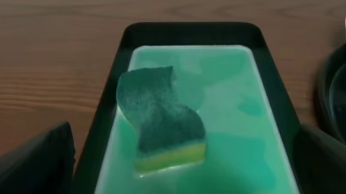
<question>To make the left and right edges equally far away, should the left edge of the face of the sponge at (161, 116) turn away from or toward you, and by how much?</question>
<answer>Turn it toward me by 4°.</answer>
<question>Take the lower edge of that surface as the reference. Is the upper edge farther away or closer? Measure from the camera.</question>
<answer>Farther away.</answer>
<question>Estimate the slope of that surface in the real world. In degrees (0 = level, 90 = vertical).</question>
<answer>2°.</answer>
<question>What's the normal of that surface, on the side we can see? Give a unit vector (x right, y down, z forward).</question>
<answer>x=-0.02, y=-0.70, z=-0.72</answer>
